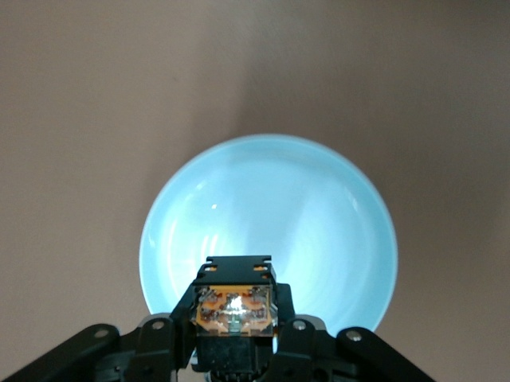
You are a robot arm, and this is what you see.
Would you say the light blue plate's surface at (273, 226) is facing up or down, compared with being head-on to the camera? Down
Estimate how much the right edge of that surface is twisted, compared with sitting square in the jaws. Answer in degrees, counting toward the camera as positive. -3
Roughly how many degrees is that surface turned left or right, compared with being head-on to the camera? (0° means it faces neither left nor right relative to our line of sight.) Right by 6°
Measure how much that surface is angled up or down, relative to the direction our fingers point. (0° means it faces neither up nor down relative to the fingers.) Down by 1°
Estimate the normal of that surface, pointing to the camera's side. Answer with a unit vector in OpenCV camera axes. x=0.04, y=0.09, z=-1.00
